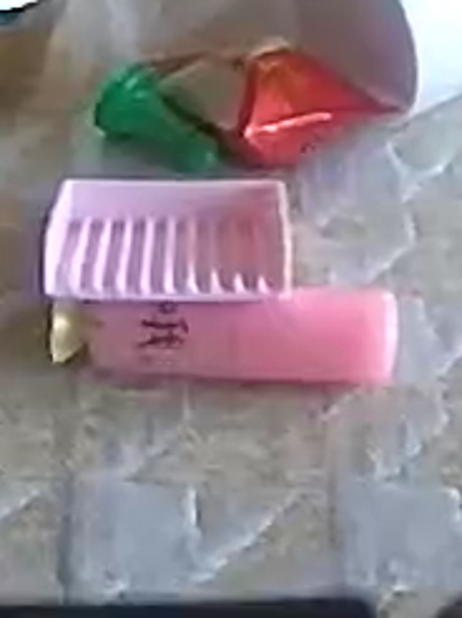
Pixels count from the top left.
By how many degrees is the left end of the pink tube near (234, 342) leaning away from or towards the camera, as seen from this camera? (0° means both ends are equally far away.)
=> 3° away
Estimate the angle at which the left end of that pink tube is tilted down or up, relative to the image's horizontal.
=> 2° down
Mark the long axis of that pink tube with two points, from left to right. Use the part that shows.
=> (71, 347) and (397, 334)
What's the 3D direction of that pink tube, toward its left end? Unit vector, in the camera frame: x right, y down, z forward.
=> [-1.00, 0.03, 0.06]
